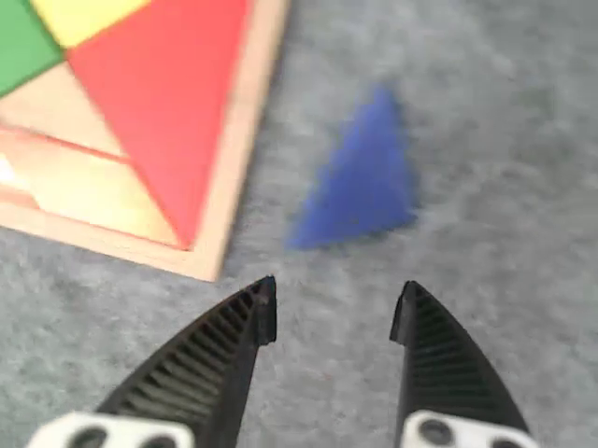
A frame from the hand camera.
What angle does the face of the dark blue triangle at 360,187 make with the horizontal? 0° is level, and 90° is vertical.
4 degrees
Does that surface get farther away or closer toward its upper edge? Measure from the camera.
closer
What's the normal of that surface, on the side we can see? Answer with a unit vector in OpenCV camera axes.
x=-0.04, y=0.26, z=-0.97
